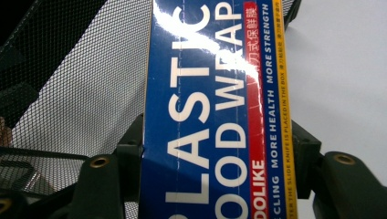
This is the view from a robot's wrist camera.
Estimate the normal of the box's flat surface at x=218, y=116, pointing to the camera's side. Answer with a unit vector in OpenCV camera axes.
[-0.09, -0.19, -0.98]
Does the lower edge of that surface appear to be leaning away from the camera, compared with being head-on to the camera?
no
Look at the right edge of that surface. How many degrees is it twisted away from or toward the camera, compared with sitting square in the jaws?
toward the camera by 5 deg
